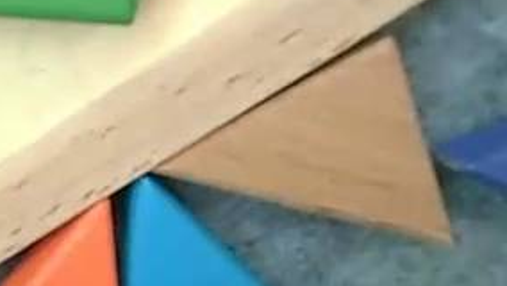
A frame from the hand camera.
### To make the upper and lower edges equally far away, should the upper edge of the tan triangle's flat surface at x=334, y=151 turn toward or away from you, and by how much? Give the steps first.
Normal (right, down, forward): [0.37, 0.32, -0.87]
Result: turn it away from me by 22 degrees

